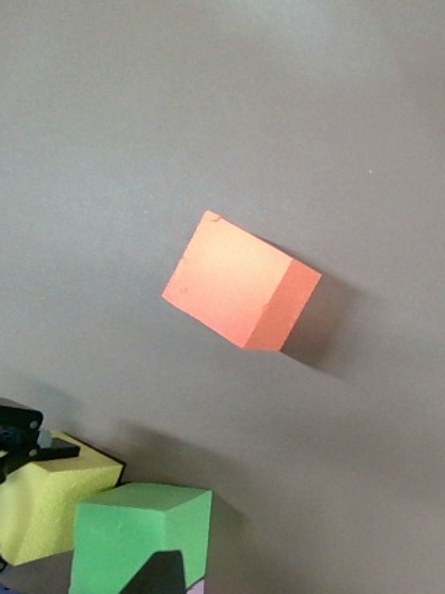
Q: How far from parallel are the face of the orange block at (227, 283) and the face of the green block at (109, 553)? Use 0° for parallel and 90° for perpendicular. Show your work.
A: Normal (right, down, forward): (-0.47, -0.11, -0.88)
Other normal: (-0.44, -0.11, -0.89)
Result: 2 deg
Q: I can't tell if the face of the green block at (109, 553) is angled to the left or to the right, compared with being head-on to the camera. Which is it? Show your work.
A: Normal (right, down, forward): (-0.44, -0.11, -0.89)
Result: to the left
